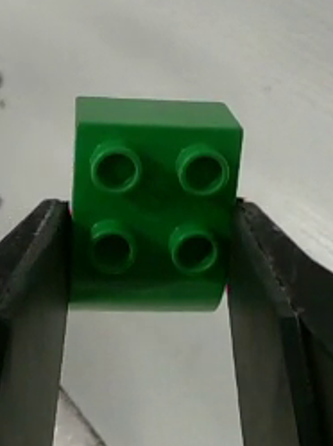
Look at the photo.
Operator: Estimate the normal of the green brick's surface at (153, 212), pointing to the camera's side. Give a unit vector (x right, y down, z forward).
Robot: x=0.06, y=0.26, z=-0.96
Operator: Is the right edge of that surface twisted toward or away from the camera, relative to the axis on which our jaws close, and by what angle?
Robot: 3° away
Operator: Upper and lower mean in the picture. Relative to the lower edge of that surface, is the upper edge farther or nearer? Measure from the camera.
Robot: Nearer
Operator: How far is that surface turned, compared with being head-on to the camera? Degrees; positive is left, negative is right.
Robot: -2
